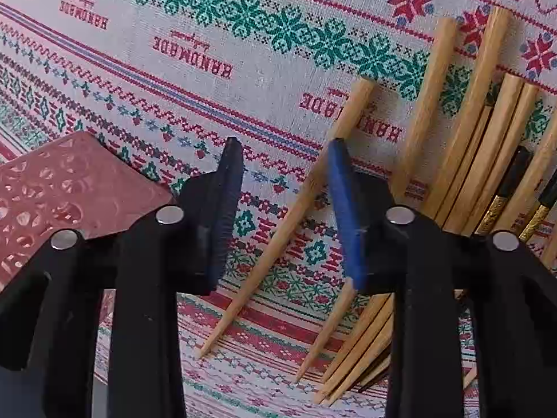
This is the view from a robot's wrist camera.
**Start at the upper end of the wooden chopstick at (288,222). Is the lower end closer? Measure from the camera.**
nope

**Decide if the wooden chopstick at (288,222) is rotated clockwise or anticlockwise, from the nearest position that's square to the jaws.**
clockwise

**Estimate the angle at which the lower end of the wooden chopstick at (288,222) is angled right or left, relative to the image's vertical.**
left by 31°

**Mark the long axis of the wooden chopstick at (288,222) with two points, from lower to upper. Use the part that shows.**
(200,358) and (367,77)

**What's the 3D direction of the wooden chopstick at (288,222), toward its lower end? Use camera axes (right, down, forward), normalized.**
[-0.38, 0.71, 0.59]

